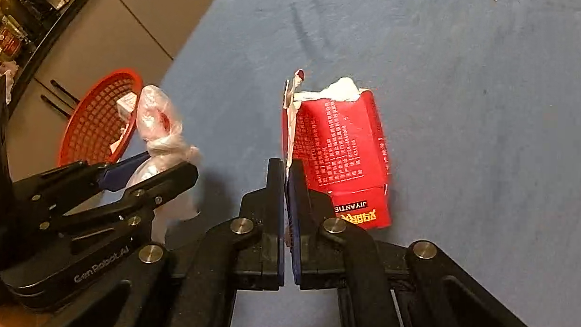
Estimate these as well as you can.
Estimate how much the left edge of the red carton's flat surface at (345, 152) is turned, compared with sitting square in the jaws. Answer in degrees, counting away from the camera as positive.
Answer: 13
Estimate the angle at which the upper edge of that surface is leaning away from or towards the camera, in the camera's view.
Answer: 0 deg
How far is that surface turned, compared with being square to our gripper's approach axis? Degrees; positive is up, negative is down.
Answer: 27
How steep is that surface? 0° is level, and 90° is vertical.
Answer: 24 deg
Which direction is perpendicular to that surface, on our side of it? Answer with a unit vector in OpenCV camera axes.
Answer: [-0.19, 0.04, -0.98]
